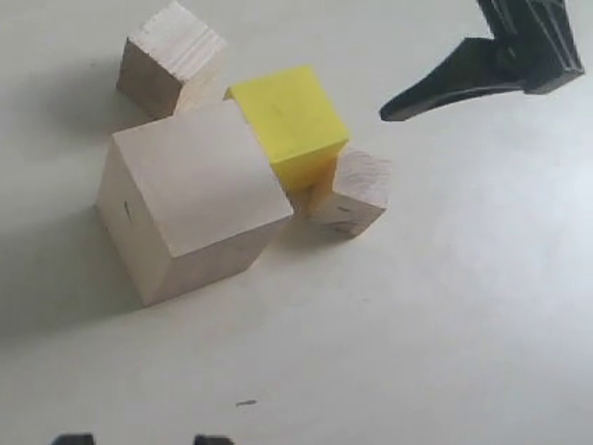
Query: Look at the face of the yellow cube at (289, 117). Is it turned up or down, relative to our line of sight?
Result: Up
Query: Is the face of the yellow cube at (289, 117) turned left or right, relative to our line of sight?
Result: Right
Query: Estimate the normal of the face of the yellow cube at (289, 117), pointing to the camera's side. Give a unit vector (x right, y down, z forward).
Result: x=0.38, y=-0.44, z=-0.81
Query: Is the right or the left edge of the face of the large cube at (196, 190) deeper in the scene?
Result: The right edge
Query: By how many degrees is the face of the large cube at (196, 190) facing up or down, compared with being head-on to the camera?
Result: 30 degrees up
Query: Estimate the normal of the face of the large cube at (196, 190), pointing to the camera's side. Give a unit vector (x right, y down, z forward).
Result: x=0.37, y=-0.44, z=-0.82
